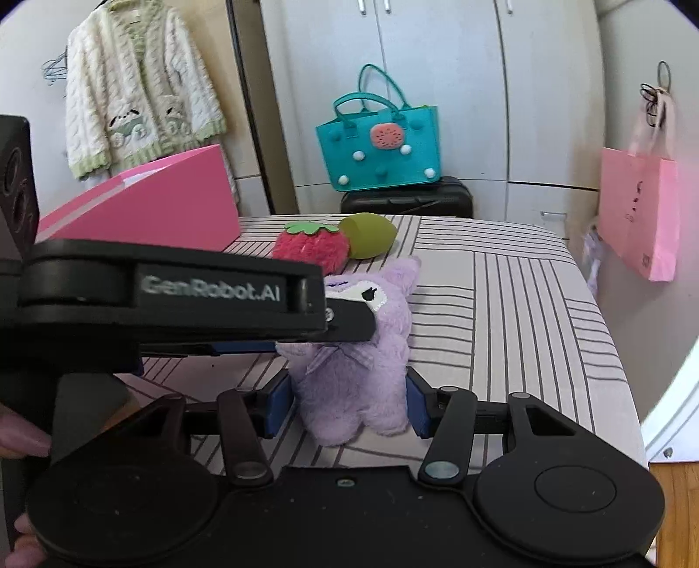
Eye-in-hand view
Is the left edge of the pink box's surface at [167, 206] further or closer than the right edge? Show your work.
Normal (right, down, forward): (0.96, 0.06, -0.29)
Result: closer
